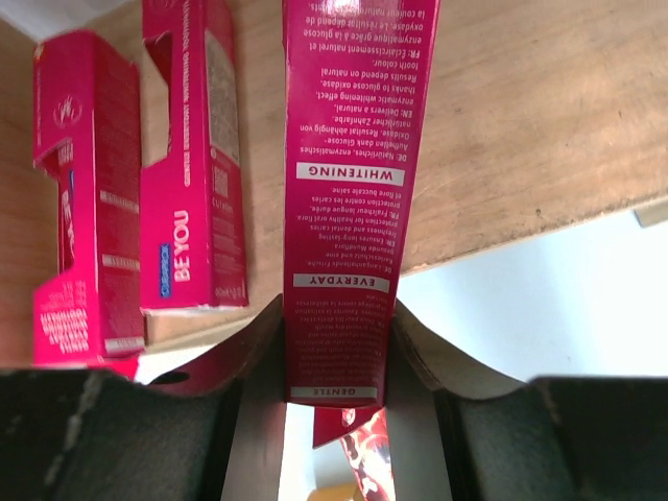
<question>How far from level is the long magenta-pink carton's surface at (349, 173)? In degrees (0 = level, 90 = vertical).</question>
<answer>33 deg</answer>
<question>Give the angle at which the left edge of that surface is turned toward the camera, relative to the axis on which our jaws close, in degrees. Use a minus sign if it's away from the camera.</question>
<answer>3</answer>
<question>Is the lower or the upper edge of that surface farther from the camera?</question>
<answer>The lower edge</answer>
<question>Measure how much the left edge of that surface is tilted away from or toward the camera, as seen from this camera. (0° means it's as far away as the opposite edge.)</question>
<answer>5 deg toward the camera</answer>
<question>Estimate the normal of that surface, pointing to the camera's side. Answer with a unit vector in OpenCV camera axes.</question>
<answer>x=0.05, y=0.37, z=-0.93</answer>
